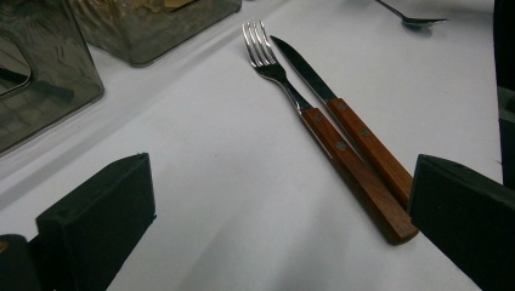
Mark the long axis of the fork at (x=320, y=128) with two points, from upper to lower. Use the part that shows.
(x=238, y=28) and (x=410, y=239)

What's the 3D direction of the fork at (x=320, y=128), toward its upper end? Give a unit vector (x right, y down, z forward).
x=-0.39, y=-0.70, z=0.60

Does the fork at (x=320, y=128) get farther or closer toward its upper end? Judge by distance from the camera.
Farther.

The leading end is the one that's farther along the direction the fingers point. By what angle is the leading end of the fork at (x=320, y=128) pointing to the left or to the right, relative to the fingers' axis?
To the left by 27 degrees.

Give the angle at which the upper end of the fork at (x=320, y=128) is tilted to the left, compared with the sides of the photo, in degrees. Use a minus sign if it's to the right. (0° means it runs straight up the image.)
39

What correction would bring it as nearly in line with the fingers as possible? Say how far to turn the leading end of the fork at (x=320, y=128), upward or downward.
Turn it downward by 31 degrees.

